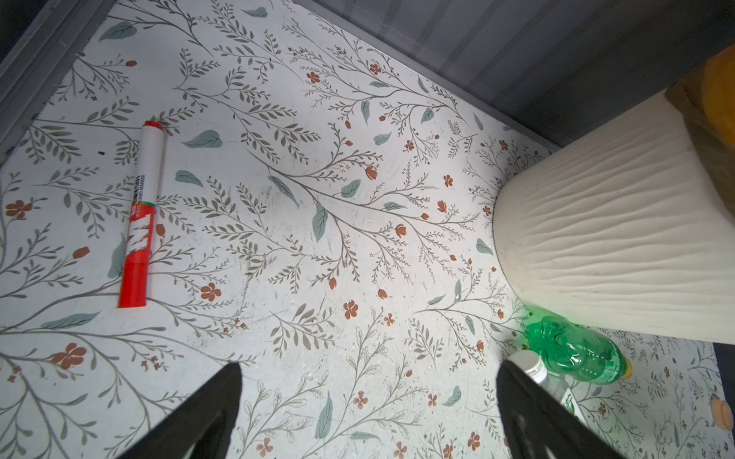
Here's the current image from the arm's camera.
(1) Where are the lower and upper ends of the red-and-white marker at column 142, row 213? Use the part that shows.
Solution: column 131, row 307 and column 153, row 121
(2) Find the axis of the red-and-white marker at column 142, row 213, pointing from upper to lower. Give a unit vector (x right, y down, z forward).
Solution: x=0.06, y=0.97, z=-0.22
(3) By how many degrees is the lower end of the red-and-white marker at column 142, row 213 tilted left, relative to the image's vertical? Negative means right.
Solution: 7
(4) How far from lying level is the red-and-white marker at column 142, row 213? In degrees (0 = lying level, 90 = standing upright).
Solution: 1°
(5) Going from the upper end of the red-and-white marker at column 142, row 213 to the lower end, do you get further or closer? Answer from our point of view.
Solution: closer
